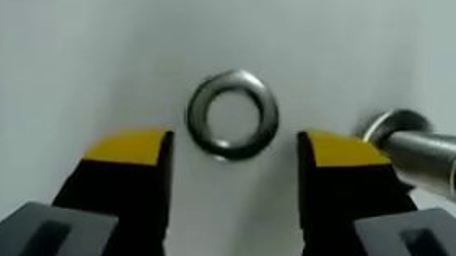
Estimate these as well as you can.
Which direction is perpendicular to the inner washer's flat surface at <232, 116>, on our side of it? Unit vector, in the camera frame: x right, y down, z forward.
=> x=0.00, y=0.11, z=-0.99
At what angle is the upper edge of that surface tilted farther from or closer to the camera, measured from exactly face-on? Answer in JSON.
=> {"direction": "closer", "degrees": 4}
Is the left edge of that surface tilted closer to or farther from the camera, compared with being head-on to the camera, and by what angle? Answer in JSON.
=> {"direction": "closer", "degrees": 1}
